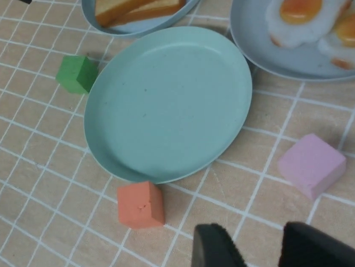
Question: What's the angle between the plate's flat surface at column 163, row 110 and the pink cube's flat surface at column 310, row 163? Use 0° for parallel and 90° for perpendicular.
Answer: 1°

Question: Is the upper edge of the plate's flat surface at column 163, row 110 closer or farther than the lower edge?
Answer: farther

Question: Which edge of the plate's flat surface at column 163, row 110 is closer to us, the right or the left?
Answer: right

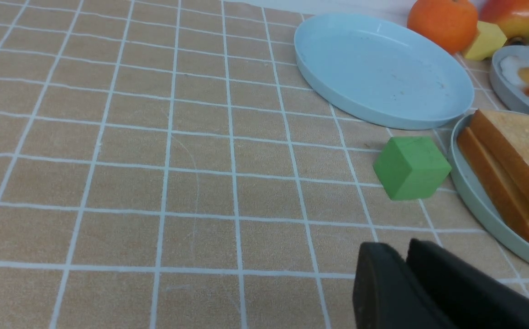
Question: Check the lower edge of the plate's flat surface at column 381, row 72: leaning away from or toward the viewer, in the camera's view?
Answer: toward

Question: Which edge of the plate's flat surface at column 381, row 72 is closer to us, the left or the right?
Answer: left

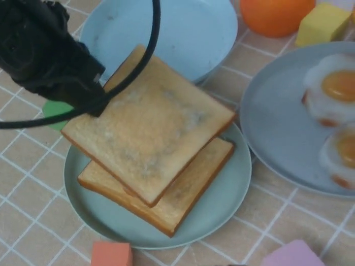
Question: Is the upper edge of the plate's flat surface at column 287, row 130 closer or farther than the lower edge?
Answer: farther

